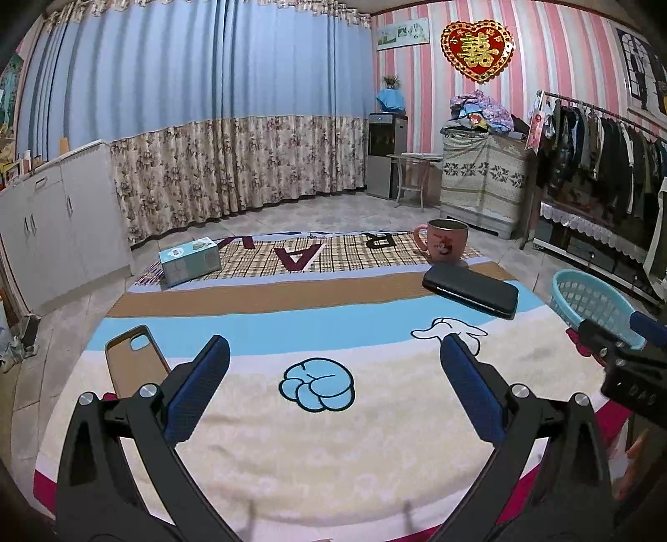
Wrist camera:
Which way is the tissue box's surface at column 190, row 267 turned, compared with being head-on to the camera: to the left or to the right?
Right
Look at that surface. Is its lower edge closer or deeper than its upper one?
Deeper
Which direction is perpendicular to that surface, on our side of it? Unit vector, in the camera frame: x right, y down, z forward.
[0.65, 0.26, -0.71]
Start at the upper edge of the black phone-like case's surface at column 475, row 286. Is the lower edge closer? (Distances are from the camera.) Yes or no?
Yes
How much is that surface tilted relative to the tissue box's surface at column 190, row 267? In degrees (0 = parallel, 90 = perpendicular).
83°
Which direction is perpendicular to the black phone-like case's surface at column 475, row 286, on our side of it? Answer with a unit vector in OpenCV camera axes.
[-0.05, -0.85, -0.53]
